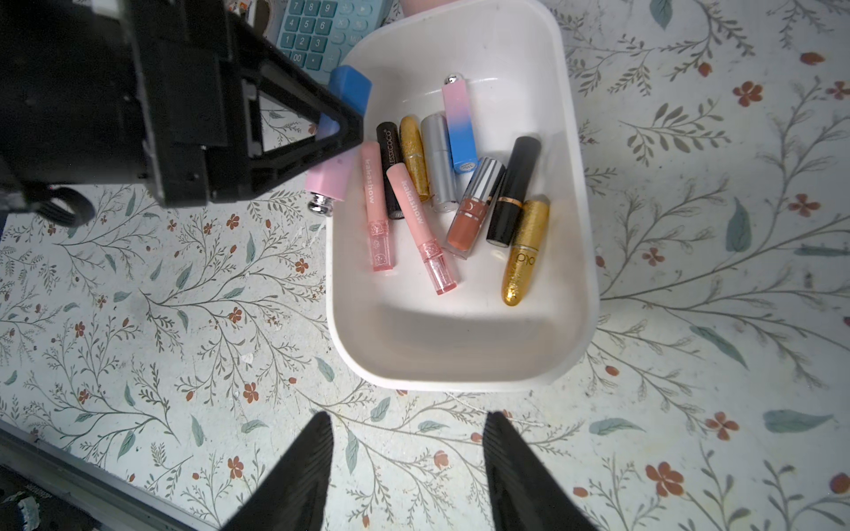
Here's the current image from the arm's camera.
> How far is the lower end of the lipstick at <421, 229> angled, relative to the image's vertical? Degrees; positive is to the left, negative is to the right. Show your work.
Ends: lower <446, 291>; upper <394, 164>
Result: -22
